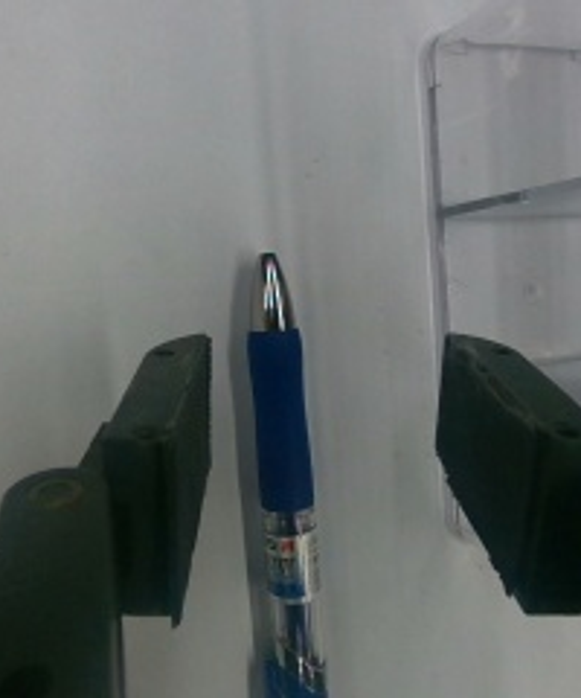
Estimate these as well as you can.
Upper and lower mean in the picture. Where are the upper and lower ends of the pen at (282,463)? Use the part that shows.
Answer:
(267,254) and (299,697)
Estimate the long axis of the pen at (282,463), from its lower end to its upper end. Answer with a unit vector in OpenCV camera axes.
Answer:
[-0.07, -0.99, -0.09]
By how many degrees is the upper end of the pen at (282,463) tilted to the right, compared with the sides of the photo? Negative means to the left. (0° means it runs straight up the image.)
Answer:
-4
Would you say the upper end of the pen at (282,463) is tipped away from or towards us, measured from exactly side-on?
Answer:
Towards us.
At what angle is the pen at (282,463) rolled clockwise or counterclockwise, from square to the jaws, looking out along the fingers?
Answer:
Counterclockwise by 5°.
